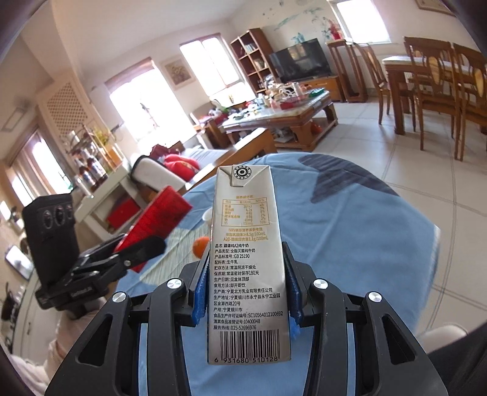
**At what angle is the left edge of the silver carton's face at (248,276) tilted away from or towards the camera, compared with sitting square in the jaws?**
2° away from the camera.

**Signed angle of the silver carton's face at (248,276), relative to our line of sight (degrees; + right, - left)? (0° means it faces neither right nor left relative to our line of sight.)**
0

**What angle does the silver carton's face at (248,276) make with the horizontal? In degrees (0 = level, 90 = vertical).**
32°.

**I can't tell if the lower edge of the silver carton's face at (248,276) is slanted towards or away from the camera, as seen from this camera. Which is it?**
Towards the camera.

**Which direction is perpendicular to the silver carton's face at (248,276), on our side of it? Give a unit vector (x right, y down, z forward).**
x=-0.03, y=-0.56, z=-0.82

